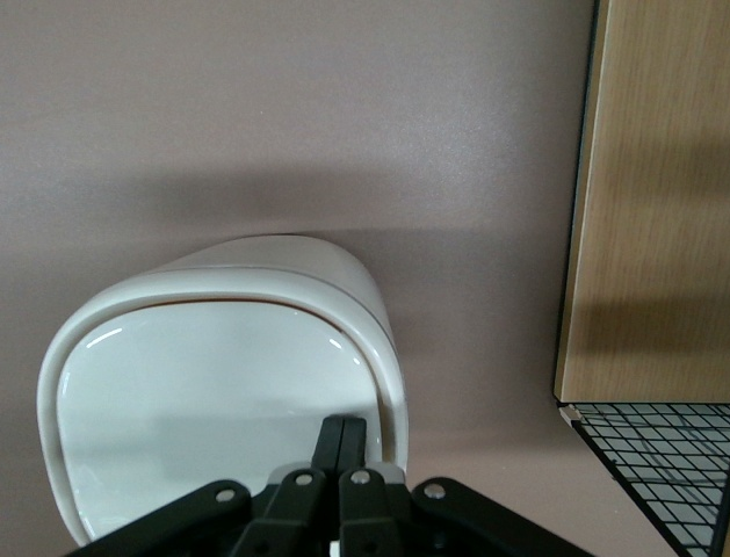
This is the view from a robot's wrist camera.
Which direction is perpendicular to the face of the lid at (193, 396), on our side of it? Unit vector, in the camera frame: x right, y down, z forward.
[0.03, 0.26, -0.96]
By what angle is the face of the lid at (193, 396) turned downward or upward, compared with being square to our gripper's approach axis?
8 degrees downward
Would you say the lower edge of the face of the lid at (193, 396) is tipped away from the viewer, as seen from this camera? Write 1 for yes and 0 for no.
1
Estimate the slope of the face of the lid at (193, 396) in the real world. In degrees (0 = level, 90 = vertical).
3 degrees
